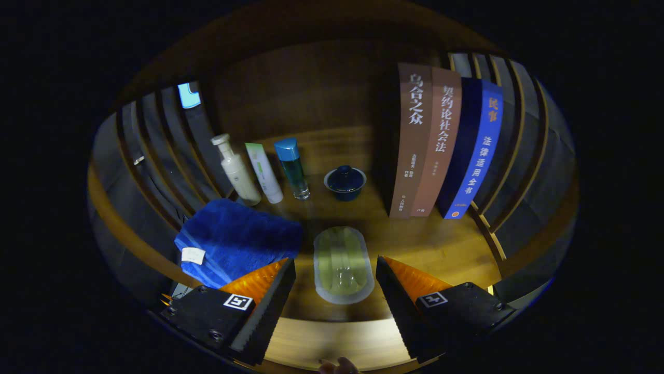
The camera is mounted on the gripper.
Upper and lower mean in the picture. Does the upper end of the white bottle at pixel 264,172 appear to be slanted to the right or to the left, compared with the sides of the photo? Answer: Left
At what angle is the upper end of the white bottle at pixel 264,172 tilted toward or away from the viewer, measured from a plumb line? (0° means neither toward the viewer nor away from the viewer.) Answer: 7 degrees away
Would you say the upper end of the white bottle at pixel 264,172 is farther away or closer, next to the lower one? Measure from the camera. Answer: Closer
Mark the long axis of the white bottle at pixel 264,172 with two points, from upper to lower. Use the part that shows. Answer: 252,140 and 277,202
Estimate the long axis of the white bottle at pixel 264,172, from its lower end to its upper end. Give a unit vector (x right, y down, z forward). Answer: [-0.15, -0.84, -0.51]
